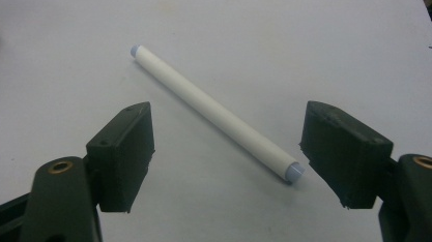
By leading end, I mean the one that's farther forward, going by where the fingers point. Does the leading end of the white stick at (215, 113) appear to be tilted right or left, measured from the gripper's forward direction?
Left

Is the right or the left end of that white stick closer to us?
Right

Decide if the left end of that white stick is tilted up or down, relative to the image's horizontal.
Up

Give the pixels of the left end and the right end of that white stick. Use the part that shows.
(132, 49) and (299, 177)

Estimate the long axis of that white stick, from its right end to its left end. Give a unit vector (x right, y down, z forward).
(-0.74, -0.59, 0.33)

